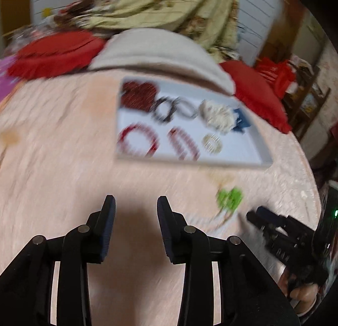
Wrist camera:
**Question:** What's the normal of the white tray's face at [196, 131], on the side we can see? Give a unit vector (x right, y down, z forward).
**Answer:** x=0.31, y=-0.50, z=-0.81

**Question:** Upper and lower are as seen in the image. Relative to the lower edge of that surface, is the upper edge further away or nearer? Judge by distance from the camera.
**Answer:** Further away.

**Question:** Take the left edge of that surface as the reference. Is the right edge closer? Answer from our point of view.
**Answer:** No.

